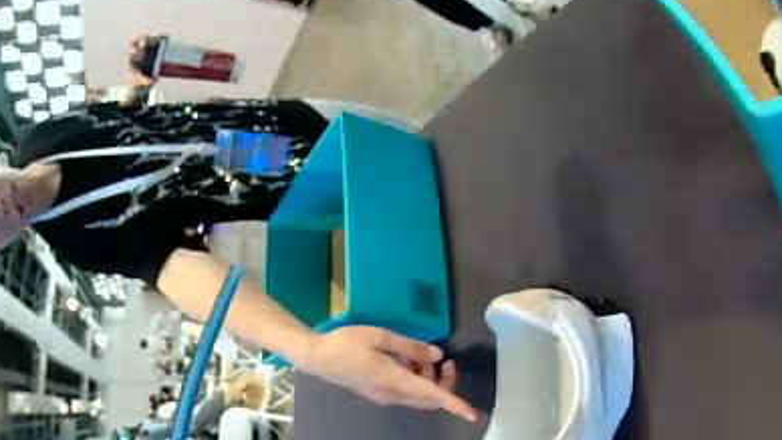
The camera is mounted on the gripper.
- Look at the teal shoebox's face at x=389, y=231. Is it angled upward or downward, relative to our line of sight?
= Upward
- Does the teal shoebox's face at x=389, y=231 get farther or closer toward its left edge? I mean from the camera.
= Closer
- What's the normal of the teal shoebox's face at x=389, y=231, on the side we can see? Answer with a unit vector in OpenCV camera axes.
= [0.53, -0.44, -0.73]
